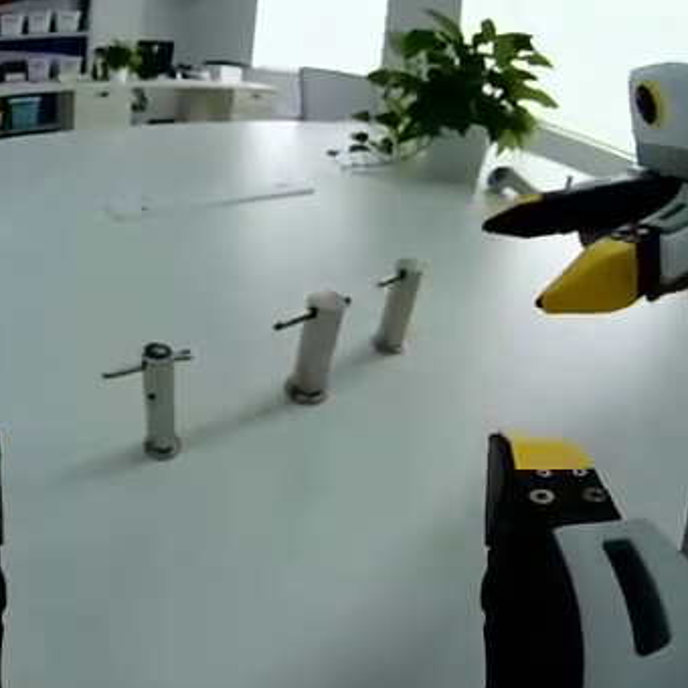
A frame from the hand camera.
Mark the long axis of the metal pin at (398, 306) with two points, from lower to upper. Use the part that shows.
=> (384, 353) and (411, 259)
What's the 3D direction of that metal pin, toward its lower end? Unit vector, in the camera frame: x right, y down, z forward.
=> x=-0.21, y=0.83, z=0.52
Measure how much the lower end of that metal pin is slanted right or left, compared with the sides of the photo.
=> left by 16 degrees
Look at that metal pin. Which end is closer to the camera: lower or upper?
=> upper
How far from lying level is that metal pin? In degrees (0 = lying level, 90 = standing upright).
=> 86 degrees
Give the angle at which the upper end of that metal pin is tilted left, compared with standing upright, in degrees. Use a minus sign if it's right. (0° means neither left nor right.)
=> 1
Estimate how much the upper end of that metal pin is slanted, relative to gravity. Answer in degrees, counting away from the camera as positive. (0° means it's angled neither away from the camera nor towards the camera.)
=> 4
